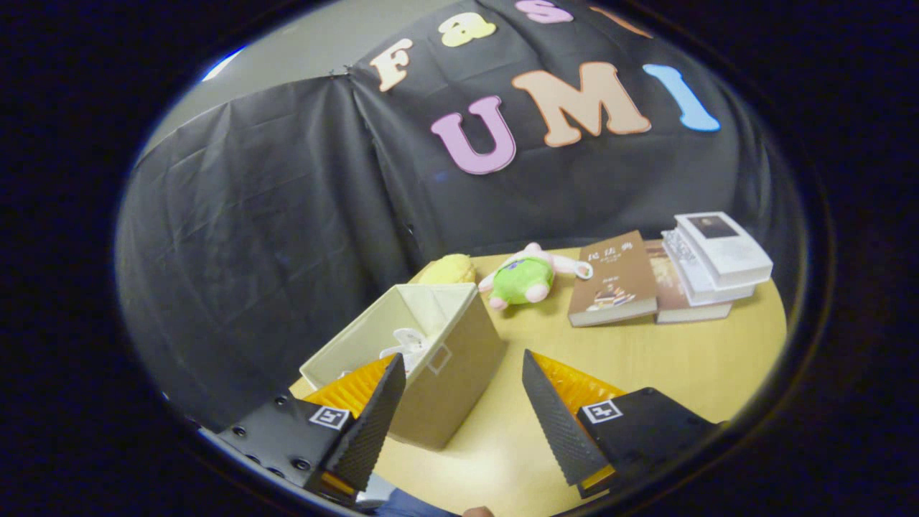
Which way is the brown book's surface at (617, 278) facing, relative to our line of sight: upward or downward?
up

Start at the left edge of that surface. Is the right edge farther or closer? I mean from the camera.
closer

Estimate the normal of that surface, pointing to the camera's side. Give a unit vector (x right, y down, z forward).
(-0.54, -0.81, -0.22)

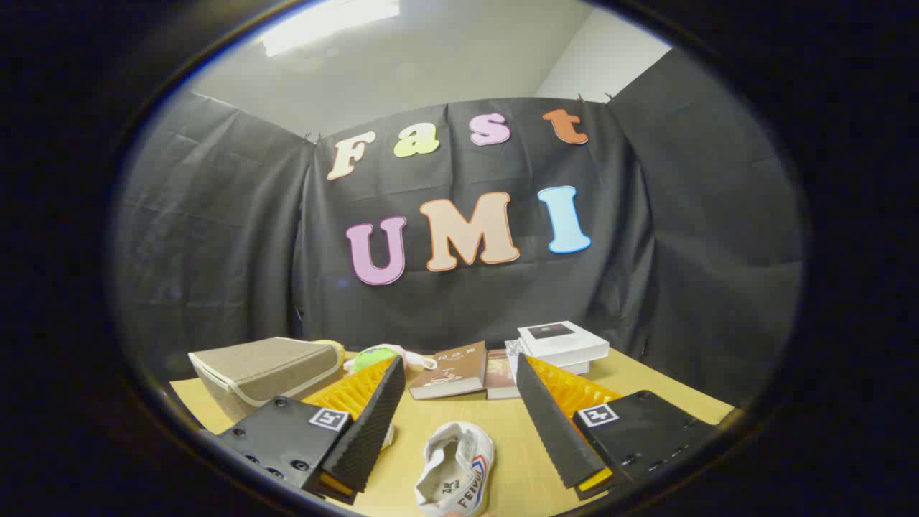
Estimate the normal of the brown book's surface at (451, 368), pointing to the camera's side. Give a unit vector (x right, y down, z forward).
(-0.33, -0.94, 0.09)

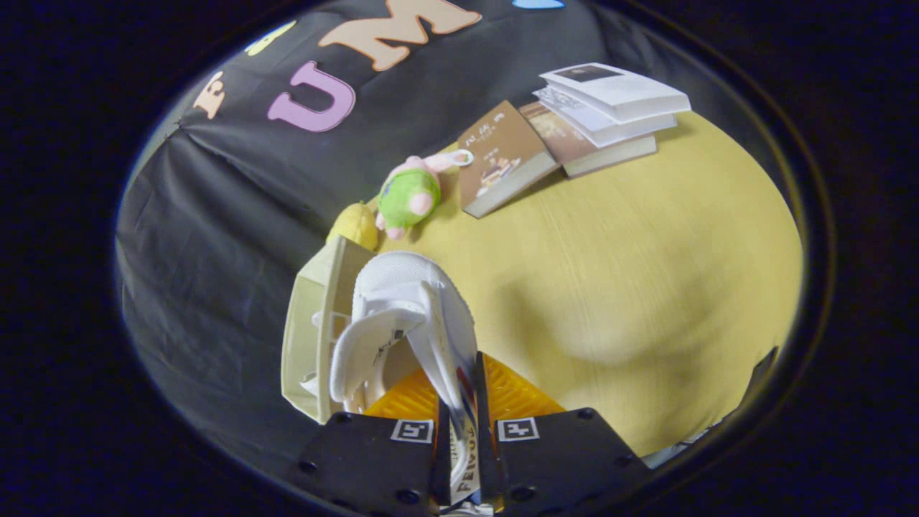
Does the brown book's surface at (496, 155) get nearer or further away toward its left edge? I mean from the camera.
further away

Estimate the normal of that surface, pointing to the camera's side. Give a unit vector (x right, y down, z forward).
(-0.77, -0.29, -0.57)

